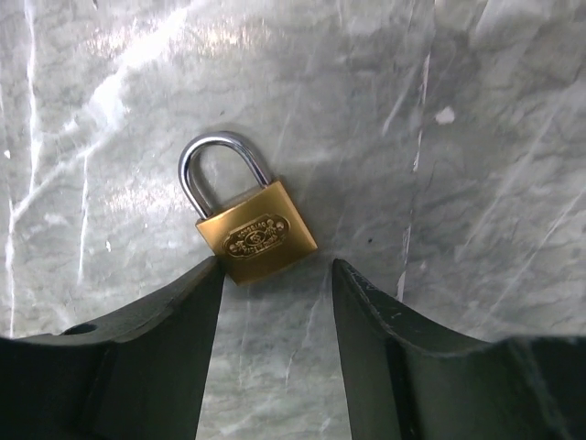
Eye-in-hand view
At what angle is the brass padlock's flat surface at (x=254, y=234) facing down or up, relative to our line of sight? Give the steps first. Normal (right, down, forward): x=-0.01, y=0.37, z=-0.93
Result: Down by 24 degrees
